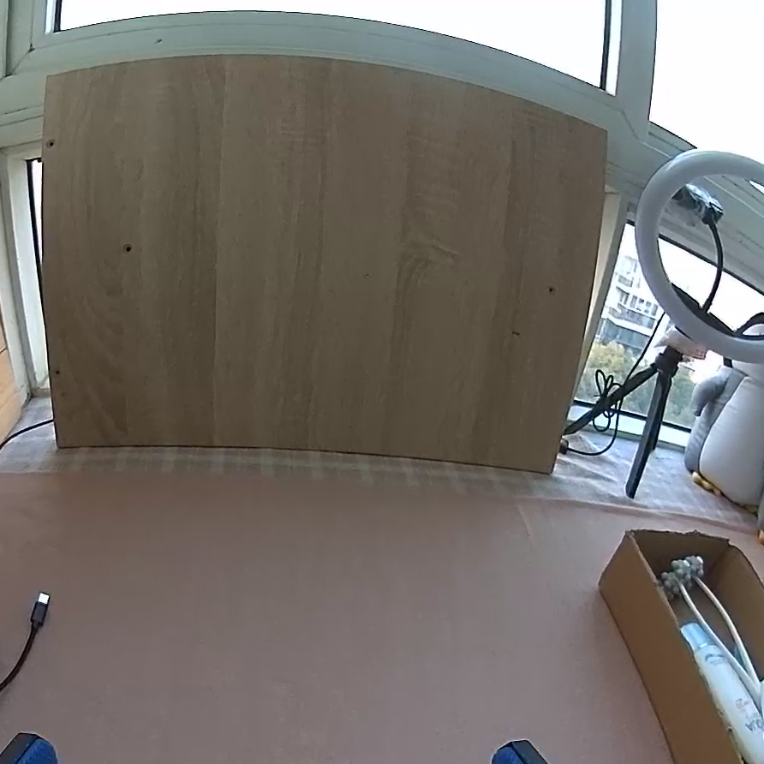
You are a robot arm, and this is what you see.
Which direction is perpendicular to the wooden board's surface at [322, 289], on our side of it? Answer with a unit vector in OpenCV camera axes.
(0.19, 0.26, -0.95)
